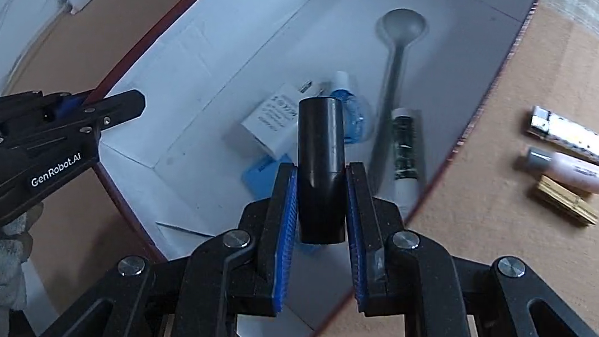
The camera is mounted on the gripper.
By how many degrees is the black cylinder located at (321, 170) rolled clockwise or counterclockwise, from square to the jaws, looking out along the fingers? Counterclockwise by 3°.
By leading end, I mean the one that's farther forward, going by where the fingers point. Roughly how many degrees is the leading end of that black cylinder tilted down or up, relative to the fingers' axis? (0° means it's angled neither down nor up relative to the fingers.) Up by 57°.
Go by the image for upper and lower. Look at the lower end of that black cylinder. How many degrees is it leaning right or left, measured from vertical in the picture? Right by 2°.
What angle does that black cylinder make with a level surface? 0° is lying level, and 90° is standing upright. 12°.
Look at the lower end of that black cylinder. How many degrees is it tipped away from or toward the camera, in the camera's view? Toward the camera by 3°.
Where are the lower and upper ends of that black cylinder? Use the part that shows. (324, 245) and (318, 96)
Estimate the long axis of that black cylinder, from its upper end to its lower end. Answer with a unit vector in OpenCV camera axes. (0.03, 1.00, -0.07)
